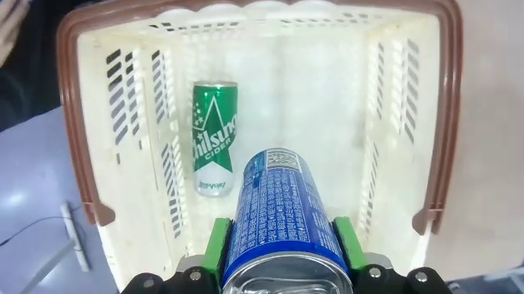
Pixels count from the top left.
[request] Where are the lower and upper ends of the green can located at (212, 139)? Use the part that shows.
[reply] (212, 196) and (214, 82)
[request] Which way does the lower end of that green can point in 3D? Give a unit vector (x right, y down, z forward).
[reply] [-0.06, 0.97, 0.25]
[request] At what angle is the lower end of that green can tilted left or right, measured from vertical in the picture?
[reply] left by 1 deg
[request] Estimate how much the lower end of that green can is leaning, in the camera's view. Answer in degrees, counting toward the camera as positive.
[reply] -14
